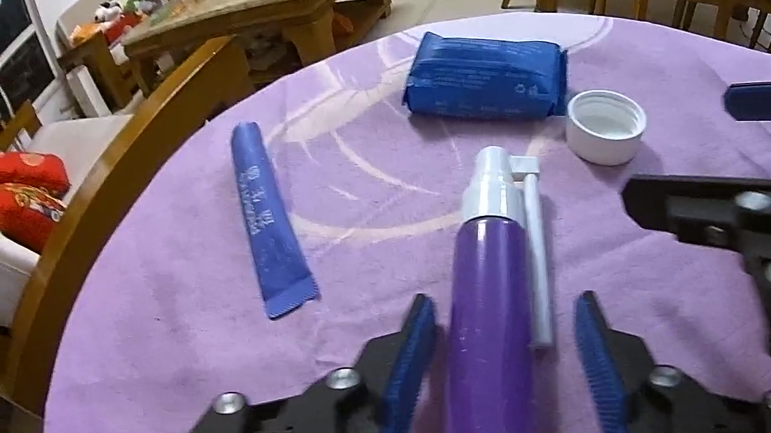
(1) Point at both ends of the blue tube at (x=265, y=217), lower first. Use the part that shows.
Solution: (x=297, y=310) and (x=242, y=122)
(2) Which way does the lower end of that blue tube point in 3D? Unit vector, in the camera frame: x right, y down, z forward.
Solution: x=0.41, y=0.77, z=-0.49
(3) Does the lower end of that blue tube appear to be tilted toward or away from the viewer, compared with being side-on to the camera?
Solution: Toward
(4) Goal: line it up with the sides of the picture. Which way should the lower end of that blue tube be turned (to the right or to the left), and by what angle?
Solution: Turn it 16° left
